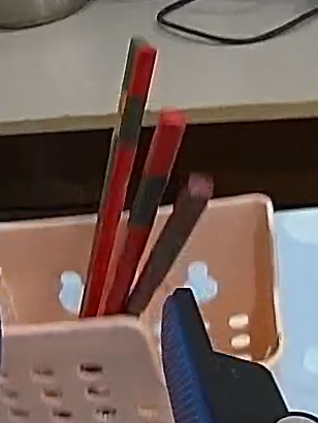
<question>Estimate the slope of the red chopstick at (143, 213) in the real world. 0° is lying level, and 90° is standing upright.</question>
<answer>66 degrees</answer>
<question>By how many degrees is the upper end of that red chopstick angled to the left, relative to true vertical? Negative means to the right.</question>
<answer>-23</answer>
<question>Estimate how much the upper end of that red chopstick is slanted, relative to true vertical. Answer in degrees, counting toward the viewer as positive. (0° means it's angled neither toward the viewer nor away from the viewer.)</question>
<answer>6</answer>
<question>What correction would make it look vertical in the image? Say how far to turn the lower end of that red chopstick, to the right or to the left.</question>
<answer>turn it to the right by 18 degrees</answer>
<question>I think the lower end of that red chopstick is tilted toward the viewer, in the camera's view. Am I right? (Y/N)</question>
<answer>N</answer>
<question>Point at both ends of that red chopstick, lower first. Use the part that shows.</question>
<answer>(110, 316) and (175, 110)</answer>
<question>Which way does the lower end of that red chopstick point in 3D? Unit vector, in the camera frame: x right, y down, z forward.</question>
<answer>(-0.25, 0.75, 0.61)</answer>
